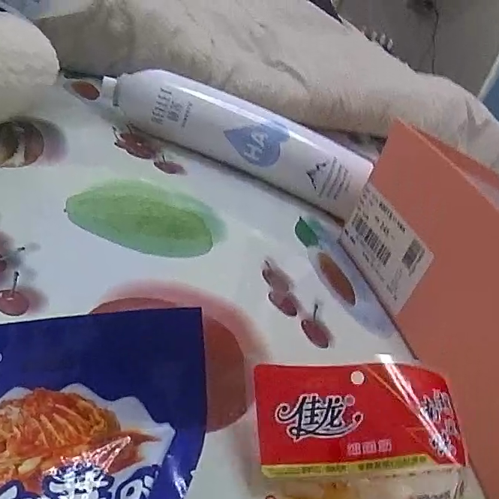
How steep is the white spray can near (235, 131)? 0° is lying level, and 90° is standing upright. 0 degrees.
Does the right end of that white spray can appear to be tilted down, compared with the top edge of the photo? Yes.
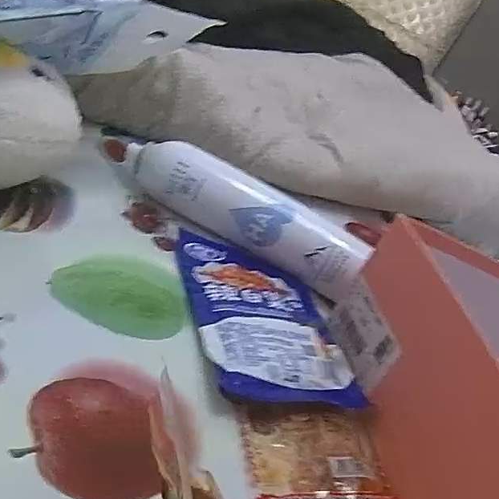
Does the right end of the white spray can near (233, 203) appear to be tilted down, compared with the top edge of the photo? Yes.
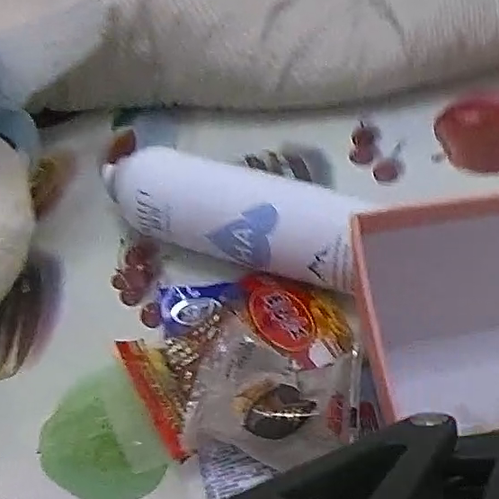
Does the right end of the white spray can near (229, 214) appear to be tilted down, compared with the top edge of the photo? Yes.
